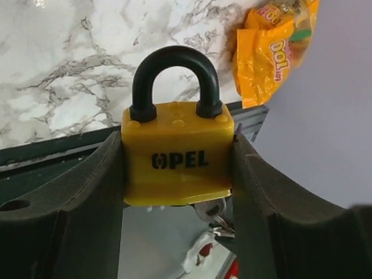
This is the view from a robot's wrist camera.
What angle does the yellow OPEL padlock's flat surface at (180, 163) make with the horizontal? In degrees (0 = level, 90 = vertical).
42 degrees.

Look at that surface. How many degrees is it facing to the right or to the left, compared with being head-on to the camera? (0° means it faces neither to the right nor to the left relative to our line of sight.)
Right by 8 degrees.

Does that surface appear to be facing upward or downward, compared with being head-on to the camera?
Down.

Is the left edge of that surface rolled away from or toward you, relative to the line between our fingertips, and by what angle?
Toward by 9 degrees.

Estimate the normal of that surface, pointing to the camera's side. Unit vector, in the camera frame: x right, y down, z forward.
(0.13, 0.49, -0.86)

